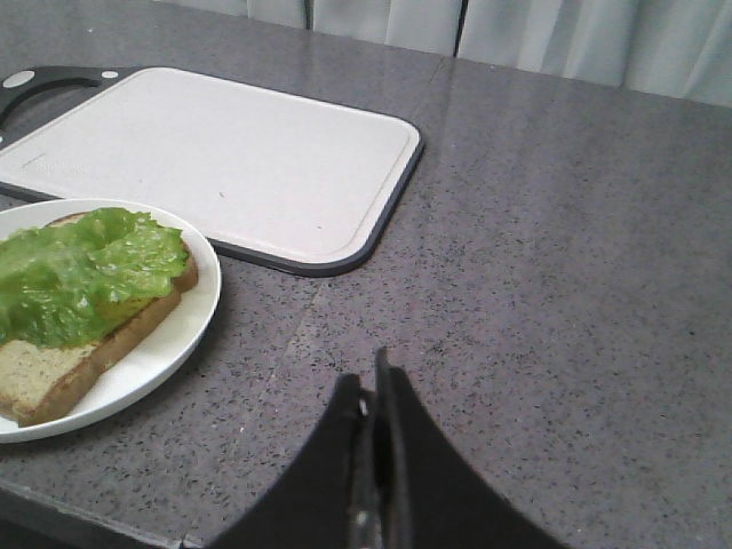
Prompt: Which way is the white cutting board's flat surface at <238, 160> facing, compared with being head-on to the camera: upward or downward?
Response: Up.

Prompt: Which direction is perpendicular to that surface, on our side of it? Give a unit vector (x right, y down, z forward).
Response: [0.08, -0.75, -0.65]

